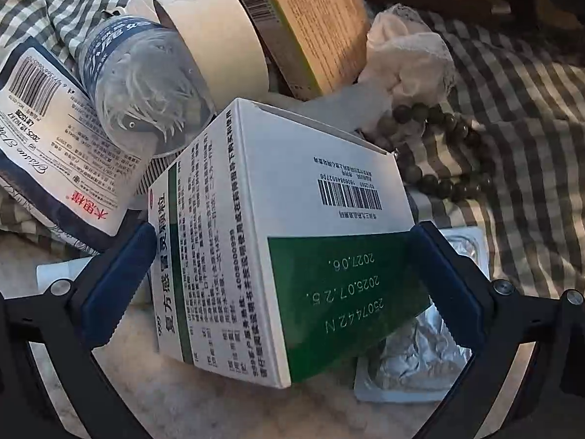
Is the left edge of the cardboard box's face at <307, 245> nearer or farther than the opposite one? Nearer.
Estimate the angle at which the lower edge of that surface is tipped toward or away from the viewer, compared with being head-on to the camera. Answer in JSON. {"direction": "toward", "degrees": 12}
